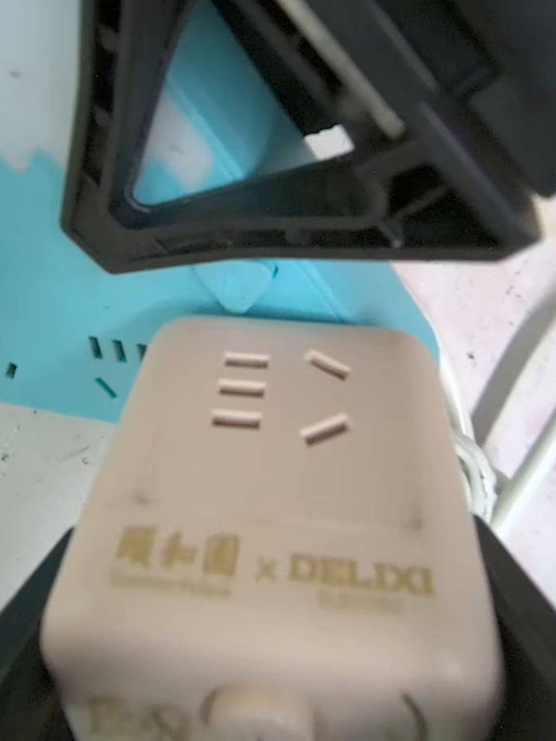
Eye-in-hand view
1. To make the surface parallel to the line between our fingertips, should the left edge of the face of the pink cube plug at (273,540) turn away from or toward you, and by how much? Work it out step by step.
Normal (right, down, forward): [0.04, -0.70, -0.72]
Line between the fingertips: [1.00, -0.01, 0.01]
Result: turn it 2 degrees away from me
